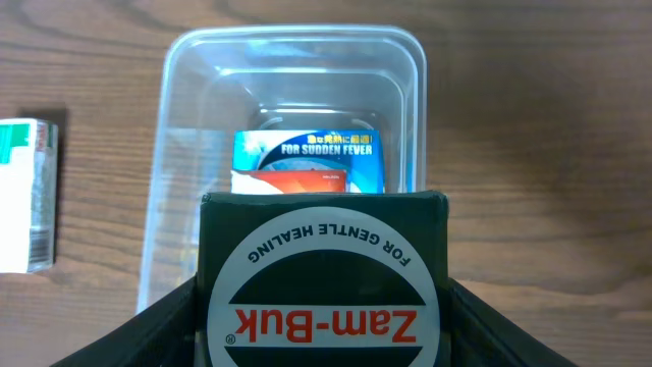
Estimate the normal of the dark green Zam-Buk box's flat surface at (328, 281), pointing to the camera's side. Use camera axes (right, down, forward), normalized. (0.03, -0.12, -0.99)
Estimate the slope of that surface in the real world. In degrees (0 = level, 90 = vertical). 8°
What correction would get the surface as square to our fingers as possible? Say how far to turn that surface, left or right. turn it left by 2°
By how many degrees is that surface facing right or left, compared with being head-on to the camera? right by 2°
